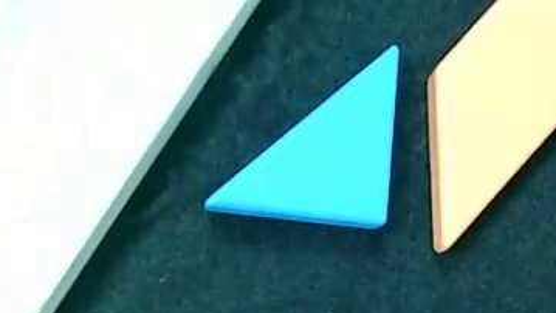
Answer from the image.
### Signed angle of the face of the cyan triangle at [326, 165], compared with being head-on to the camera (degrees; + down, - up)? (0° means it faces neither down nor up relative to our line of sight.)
-11

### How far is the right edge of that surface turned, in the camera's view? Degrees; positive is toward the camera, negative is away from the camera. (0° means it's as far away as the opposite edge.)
-4

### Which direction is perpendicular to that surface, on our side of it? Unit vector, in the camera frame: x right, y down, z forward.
x=0.01, y=-0.21, z=-0.98

